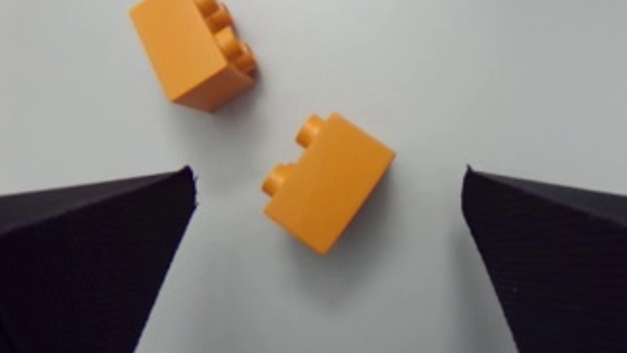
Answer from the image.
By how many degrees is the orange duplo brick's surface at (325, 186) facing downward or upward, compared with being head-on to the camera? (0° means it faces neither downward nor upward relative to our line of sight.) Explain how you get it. Normal (right, down, forward): (-0.03, 0.06, -1.00)
Result: Down by 5°.
